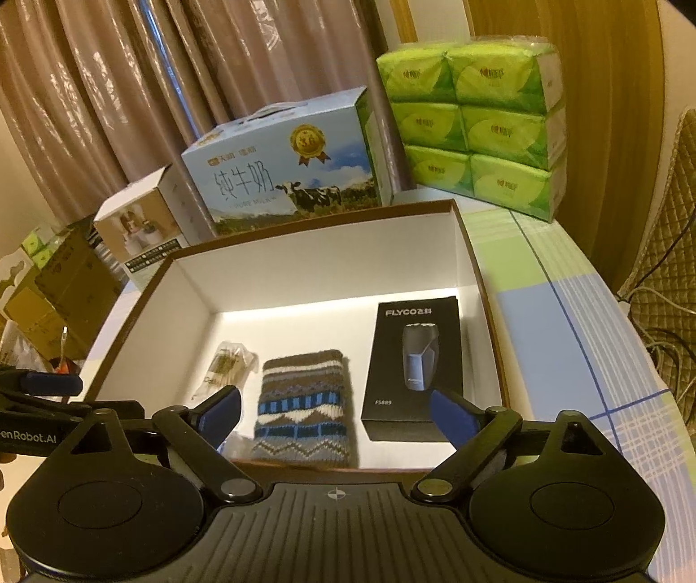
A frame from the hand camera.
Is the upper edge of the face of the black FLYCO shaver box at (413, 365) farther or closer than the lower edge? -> Farther.
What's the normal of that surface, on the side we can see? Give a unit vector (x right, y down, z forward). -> (-0.25, -0.70, -0.66)
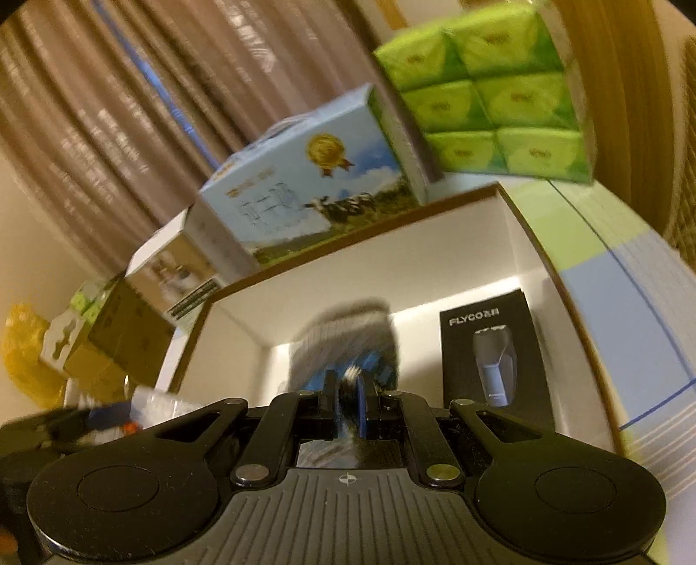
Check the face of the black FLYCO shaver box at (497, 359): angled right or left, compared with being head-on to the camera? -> Left.
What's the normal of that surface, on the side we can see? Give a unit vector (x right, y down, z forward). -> (-0.48, -0.65, -0.59)
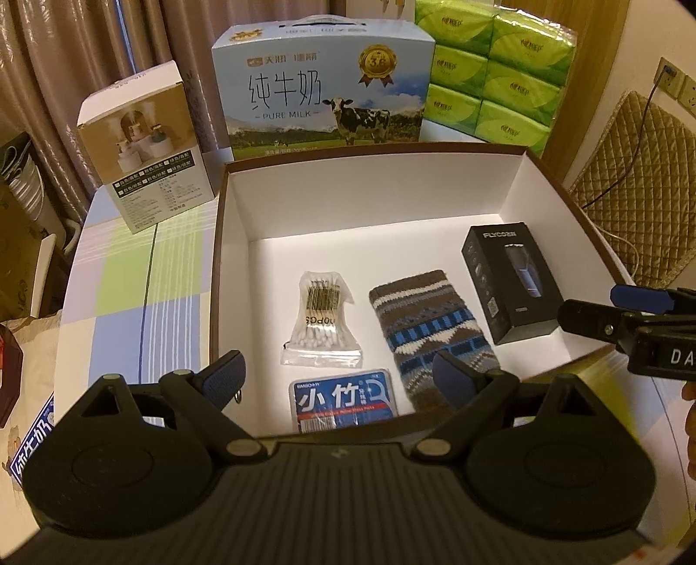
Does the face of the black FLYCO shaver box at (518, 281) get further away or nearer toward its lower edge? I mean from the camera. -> Nearer.
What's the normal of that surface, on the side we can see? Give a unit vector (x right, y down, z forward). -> (0.01, -0.54, -0.84)
